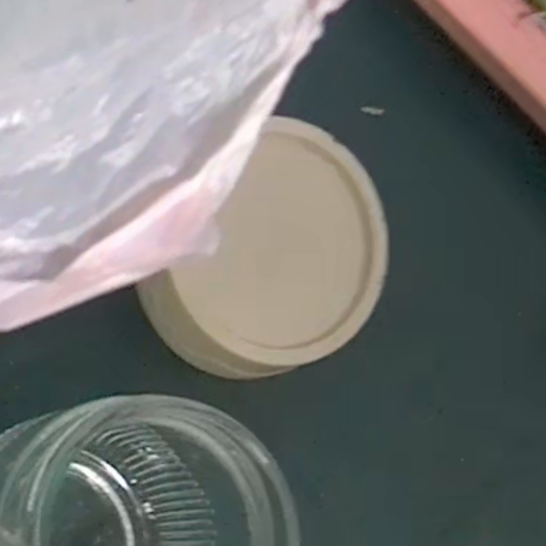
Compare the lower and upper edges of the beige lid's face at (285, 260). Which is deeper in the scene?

Upper.

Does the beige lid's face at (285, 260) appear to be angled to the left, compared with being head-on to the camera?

No.

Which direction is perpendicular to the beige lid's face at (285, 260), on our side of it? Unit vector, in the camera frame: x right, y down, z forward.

[0.58, -0.25, -0.78]

